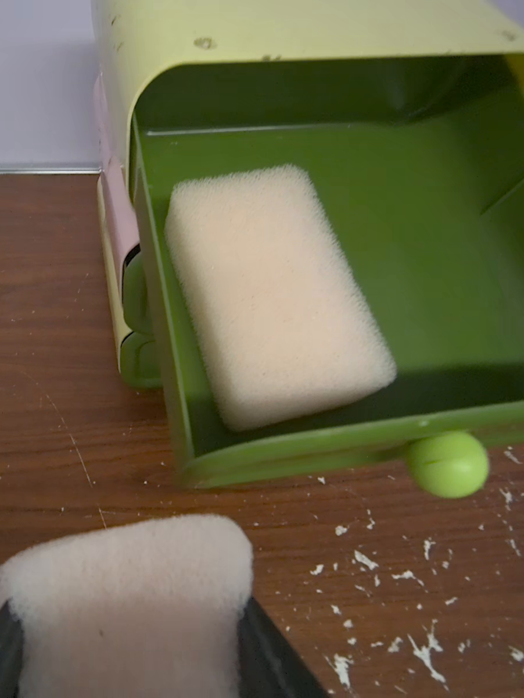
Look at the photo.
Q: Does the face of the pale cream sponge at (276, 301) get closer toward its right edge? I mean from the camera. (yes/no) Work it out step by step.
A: Normal (right, down, forward): [0.36, -0.36, -0.86]
Result: No
